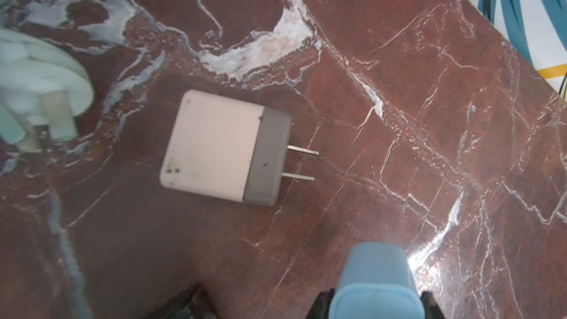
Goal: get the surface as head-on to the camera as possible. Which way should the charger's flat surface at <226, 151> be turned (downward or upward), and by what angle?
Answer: turn it down by 7 degrees
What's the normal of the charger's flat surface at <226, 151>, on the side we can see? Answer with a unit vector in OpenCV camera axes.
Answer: [0.00, -0.10, -0.99]
